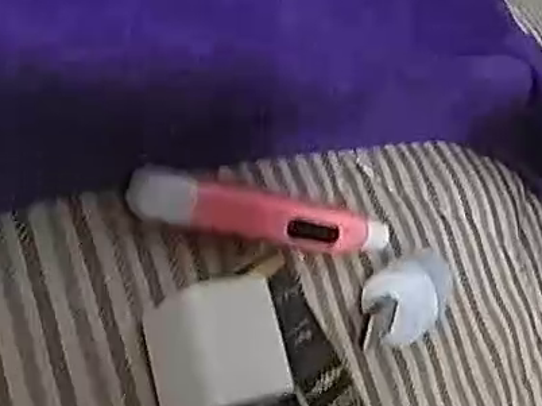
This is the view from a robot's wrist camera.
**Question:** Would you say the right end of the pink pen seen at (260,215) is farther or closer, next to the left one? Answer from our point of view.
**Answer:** farther

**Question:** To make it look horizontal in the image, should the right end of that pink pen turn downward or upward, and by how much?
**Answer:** turn it up by 11°

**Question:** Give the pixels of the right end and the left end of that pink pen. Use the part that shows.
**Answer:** (390,241) and (128,188)

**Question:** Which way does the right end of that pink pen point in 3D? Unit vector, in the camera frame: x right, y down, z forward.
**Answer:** x=0.80, y=0.17, z=0.57

